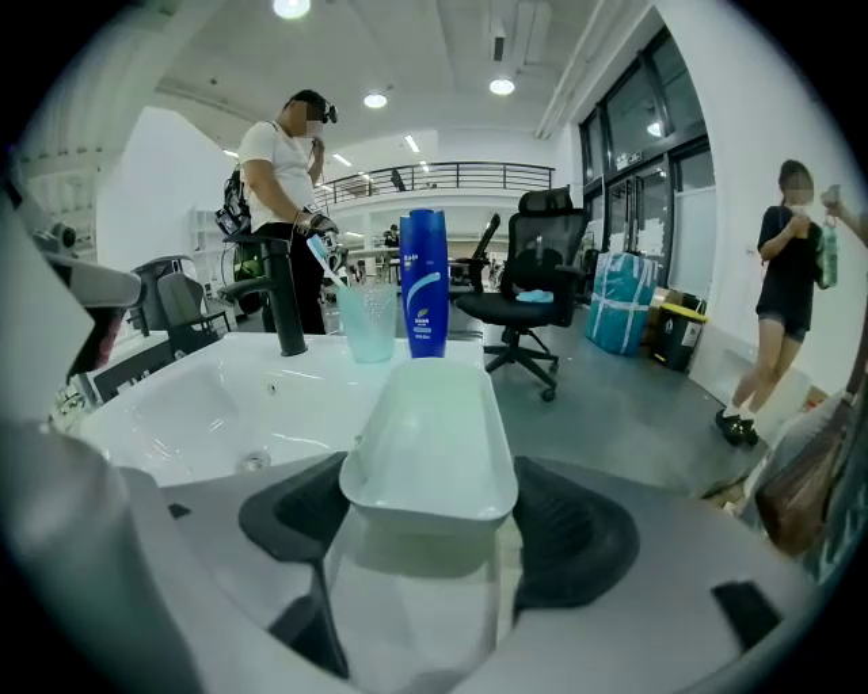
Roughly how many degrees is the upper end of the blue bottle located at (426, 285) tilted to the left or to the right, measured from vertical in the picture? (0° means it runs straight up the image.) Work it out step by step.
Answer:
Ends: upper (425, 209); lower (427, 357)
Result: Left by 1°.
